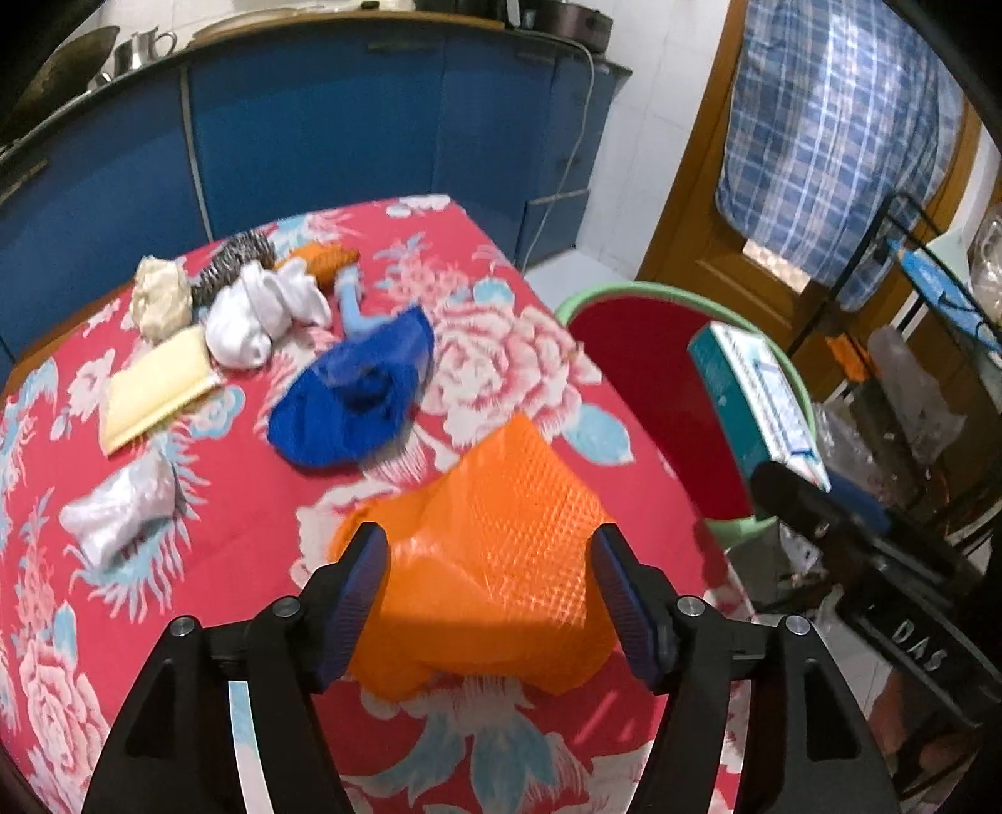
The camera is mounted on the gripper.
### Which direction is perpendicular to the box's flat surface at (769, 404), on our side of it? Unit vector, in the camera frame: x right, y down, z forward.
[0.27, -0.50, -0.82]

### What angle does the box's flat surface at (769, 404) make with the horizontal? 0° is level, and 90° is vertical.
10 degrees

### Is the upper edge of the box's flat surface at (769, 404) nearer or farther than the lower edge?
farther

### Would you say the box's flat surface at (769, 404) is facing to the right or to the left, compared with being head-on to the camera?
right

